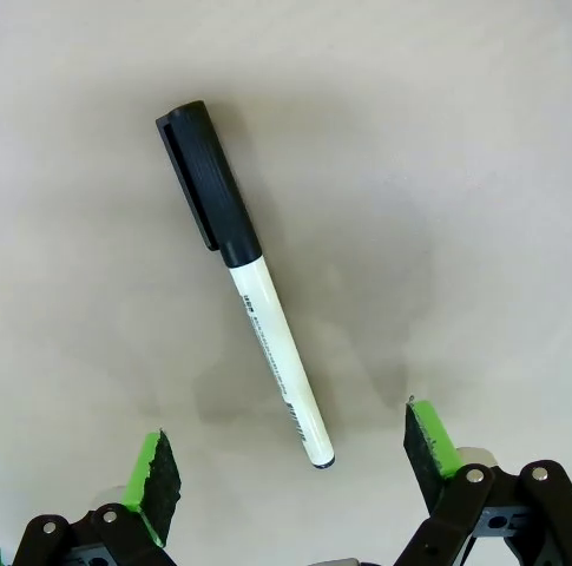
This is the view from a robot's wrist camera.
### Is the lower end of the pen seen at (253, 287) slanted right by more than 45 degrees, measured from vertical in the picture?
Nope.

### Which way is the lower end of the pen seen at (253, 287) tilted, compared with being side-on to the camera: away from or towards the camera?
Away.

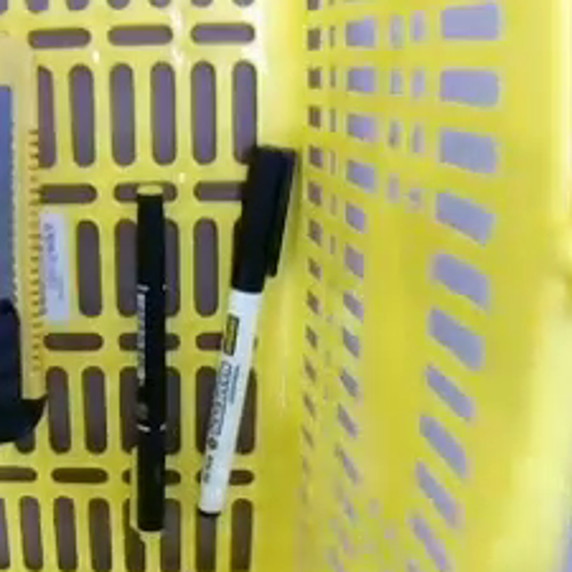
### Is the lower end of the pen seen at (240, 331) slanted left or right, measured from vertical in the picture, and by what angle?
Left by 11 degrees.

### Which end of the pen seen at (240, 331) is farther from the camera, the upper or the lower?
Lower.

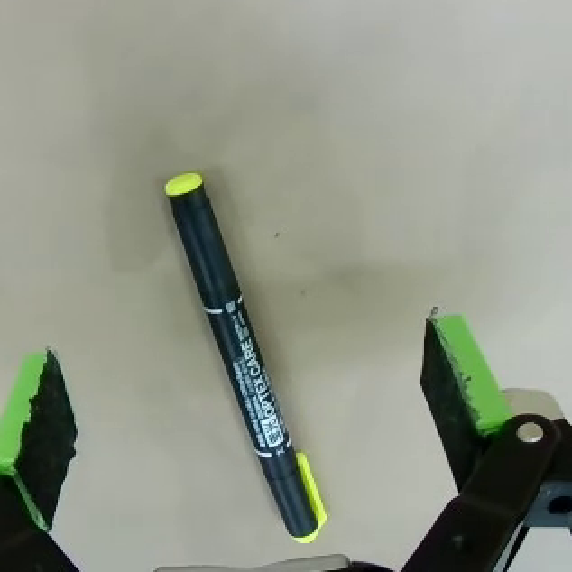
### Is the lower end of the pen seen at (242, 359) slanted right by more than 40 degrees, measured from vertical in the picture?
Nope.

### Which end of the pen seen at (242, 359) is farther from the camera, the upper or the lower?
Lower.

